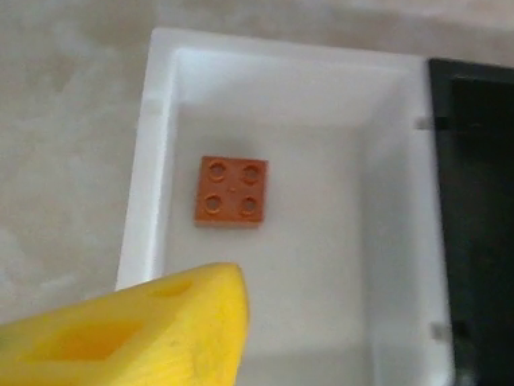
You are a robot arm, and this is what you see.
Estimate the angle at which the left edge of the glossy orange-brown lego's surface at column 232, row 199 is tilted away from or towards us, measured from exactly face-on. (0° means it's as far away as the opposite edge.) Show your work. Normal (right, down, forward): x=0.13, y=-0.20, z=-0.97
Result: towards by 5 deg
